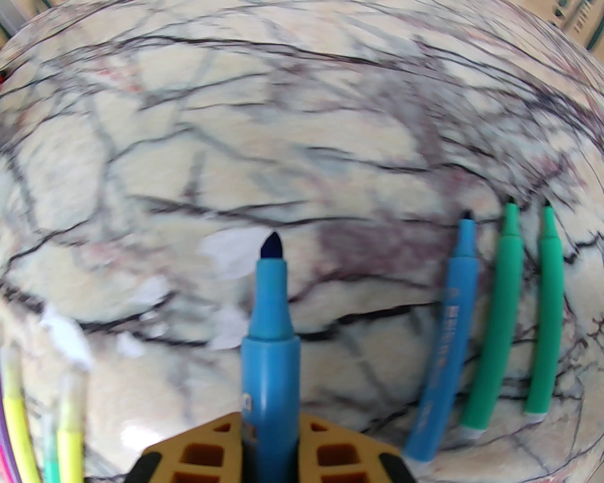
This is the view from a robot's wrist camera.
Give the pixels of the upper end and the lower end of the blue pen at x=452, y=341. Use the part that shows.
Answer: x=466, y=211 and x=414, y=464
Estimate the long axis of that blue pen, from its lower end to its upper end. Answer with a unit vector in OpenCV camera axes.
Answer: [0.23, -0.94, 0.27]
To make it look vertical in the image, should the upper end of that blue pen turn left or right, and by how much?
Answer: Turn it left by 12°.
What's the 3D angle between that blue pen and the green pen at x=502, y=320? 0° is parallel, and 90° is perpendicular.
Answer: 3°.
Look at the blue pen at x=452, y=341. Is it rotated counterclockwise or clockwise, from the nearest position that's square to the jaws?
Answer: Clockwise.
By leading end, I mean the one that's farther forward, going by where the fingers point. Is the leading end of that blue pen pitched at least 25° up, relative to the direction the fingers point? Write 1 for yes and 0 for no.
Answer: 1
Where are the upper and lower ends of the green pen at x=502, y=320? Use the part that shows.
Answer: x=510, y=196 and x=468, y=438
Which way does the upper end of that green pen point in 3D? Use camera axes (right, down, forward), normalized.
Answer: [0.27, -0.92, 0.27]
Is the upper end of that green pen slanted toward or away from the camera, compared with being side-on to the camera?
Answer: Away from the camera.
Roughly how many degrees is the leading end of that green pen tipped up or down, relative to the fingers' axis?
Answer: Up by 49°.
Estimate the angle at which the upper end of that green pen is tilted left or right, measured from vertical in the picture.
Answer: Right by 10°.
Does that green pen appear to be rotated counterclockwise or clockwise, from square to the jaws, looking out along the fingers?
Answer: Clockwise.
